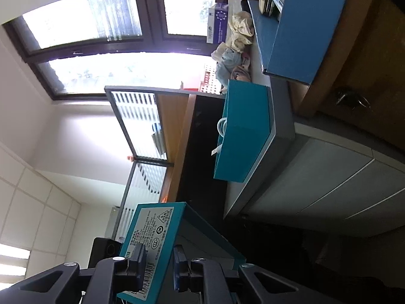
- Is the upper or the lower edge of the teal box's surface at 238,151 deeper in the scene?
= Lower
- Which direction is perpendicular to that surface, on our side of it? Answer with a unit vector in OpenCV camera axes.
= (-0.11, 0.86, -0.50)
